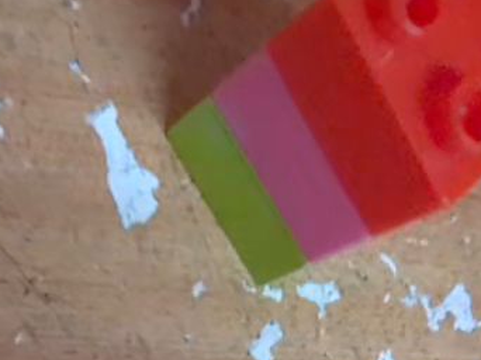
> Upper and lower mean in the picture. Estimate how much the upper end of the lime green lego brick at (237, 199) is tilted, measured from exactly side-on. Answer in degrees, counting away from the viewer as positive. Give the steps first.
Ends: upper (184, 115); lower (288, 279)
Axis, lower to upper (right, down, forward): (-0.58, -0.82, 0.01)
Result: 0
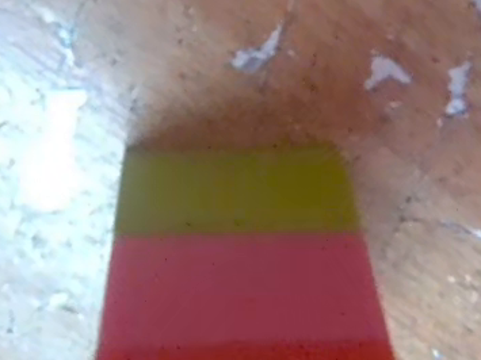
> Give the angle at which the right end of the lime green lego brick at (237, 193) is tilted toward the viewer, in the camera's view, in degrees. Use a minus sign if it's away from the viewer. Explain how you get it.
Ends: right (358, 187); left (116, 199)
Axis, left to right (right, down, forward): (1.00, -0.04, 0.04)
Result: -2
